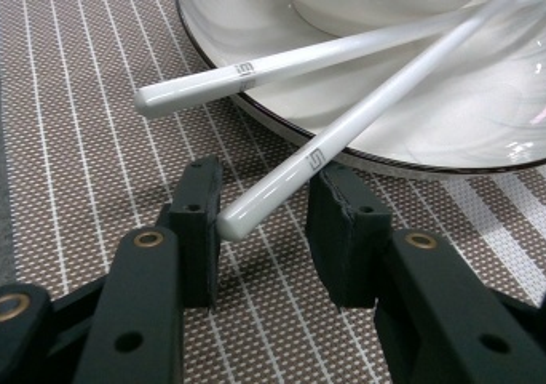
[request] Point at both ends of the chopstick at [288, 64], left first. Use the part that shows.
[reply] [135, 105] and [473, 16]
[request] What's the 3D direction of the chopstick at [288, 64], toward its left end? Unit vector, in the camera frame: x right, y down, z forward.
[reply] x=-0.84, y=0.34, z=-0.41
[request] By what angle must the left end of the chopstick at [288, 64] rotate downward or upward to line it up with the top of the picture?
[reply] turn it upward by 15°
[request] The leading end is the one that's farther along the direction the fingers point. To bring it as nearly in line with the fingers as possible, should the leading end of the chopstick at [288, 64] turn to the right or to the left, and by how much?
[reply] turn it to the left by 64°
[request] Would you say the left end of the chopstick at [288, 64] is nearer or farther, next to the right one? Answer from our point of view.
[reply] nearer
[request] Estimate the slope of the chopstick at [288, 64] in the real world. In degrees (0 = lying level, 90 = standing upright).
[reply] 2°
